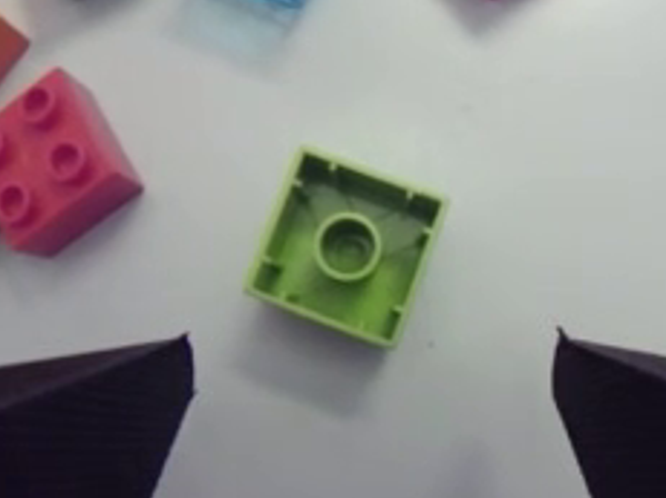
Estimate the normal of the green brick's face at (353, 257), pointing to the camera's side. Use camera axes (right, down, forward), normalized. [-0.12, -0.13, -0.98]
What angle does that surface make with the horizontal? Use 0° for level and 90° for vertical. 4°
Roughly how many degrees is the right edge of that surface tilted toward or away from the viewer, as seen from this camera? 5° toward
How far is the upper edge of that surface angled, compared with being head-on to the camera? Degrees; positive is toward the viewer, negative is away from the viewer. -7
